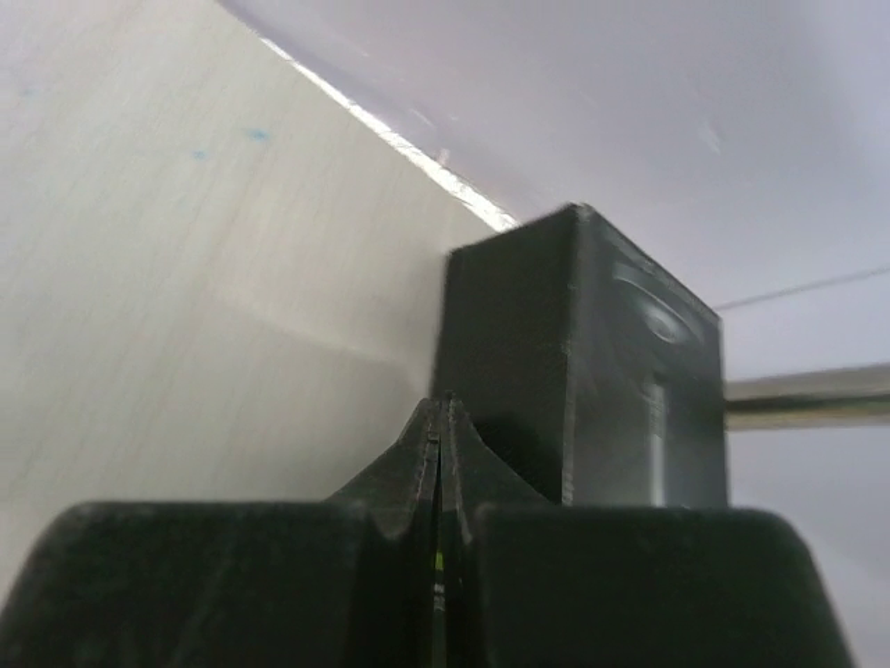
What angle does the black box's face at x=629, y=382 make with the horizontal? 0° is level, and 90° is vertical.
4 degrees

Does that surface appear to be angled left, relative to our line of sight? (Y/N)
N

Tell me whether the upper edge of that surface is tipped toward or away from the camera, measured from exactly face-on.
away from the camera

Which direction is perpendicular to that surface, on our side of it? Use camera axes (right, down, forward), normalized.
[0.63, -0.20, -0.75]

